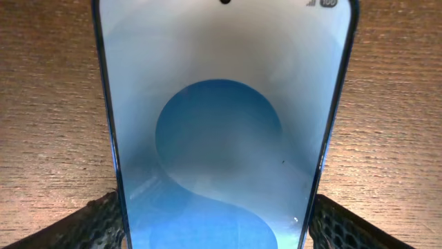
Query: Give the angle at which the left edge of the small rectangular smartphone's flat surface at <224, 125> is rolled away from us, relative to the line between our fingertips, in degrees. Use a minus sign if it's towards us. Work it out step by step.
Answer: Normal (right, down, forward): (0.01, 0.34, -0.94)
Line between the fingertips: (1.00, 0.01, 0.00)
Result: -1
